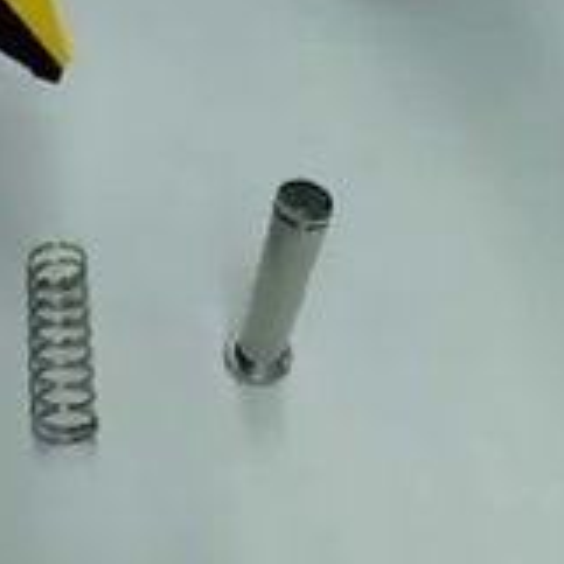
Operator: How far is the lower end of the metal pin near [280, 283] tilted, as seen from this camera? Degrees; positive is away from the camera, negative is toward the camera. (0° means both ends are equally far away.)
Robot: 51
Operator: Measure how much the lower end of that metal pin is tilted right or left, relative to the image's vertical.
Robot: left by 15°
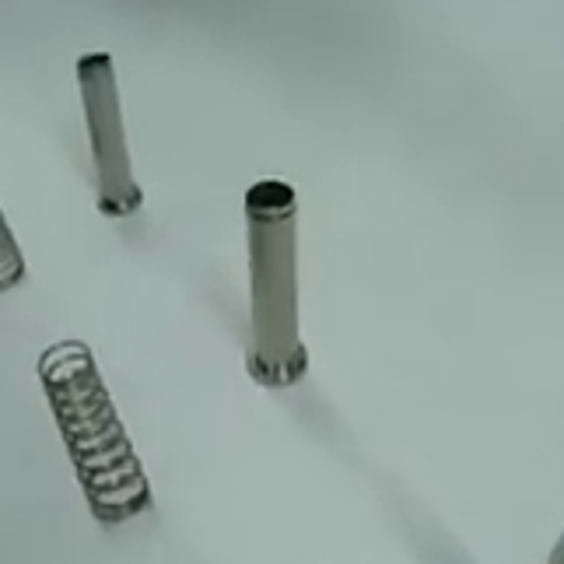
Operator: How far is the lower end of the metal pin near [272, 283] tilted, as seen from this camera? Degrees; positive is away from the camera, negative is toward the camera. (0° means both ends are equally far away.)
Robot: 43
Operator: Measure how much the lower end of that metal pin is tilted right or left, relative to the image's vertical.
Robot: right by 2°
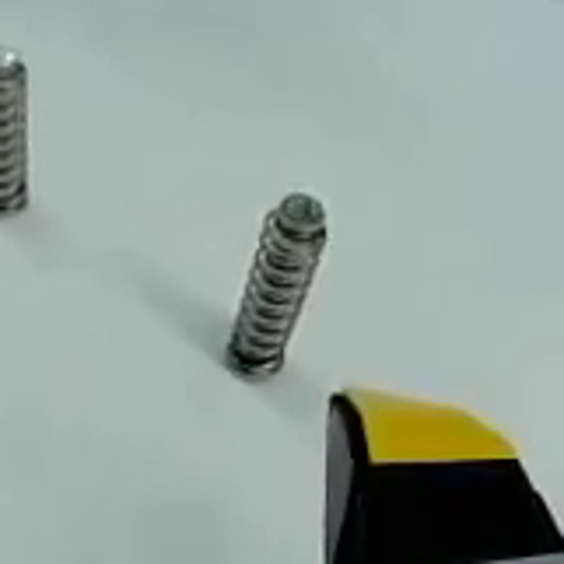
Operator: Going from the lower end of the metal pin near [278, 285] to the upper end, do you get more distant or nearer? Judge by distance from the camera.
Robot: nearer
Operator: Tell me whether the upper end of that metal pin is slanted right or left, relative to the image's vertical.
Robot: right
